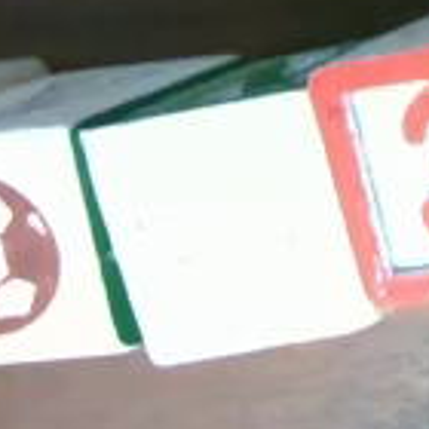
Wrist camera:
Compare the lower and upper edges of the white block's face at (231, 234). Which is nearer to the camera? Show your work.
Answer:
Normal (right, down, forward): (-0.59, 0.38, -0.72)
Result: The upper edge.
